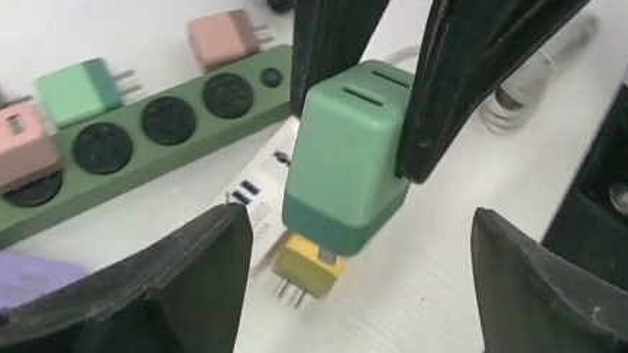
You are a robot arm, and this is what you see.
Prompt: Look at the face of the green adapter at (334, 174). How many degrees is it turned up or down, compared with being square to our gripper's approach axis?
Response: 29 deg up.

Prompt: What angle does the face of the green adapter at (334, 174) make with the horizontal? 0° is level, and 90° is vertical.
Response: 60 deg.

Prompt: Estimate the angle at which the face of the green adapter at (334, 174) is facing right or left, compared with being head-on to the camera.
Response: 29 deg left.

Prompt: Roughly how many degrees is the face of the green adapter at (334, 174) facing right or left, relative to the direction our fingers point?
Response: 25 deg left.

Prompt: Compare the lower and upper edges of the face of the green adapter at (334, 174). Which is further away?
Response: Lower.

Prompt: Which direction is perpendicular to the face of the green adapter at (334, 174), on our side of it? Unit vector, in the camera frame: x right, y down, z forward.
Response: [-0.48, 0.38, -0.79]

